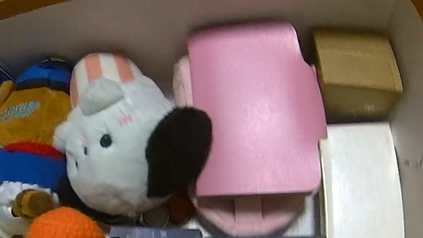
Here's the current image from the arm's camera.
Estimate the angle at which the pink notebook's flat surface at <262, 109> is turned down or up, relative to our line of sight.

Up by 24°.

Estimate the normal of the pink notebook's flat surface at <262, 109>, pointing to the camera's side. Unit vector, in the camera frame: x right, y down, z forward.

x=-0.09, y=-0.37, z=-0.92

